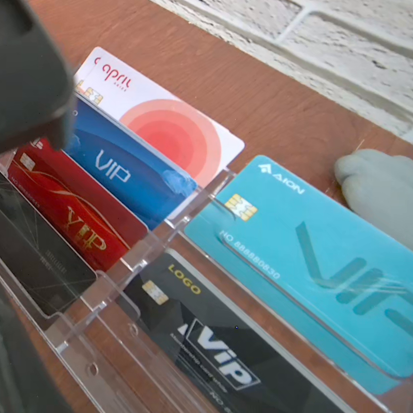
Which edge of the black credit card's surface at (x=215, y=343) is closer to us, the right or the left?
Right.
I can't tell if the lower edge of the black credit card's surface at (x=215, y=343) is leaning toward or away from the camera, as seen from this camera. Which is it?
Away.
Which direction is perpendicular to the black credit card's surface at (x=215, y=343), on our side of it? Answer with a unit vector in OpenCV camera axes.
x=-0.28, y=0.44, z=-0.86
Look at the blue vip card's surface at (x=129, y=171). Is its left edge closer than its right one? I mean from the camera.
No.
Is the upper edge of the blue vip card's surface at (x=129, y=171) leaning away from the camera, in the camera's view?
No.
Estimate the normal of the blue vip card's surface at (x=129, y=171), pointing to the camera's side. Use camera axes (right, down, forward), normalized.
x=-0.27, y=0.43, z=-0.86
